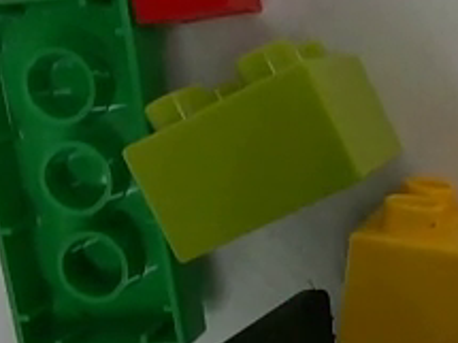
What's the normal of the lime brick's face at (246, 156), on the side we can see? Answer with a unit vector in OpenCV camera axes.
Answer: (-0.36, 0.17, -0.92)
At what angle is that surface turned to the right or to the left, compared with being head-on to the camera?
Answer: 21° left
